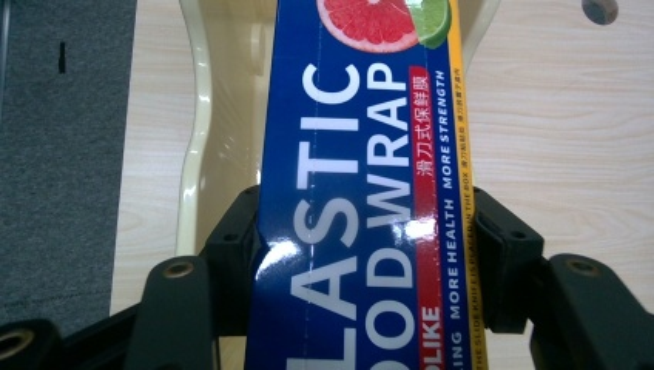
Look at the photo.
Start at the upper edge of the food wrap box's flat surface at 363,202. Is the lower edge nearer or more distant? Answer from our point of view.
Nearer.
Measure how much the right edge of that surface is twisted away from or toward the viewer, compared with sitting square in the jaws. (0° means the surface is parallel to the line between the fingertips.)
Away by 2 degrees.
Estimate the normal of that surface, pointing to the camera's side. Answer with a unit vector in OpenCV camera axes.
[0.03, -0.27, -0.96]
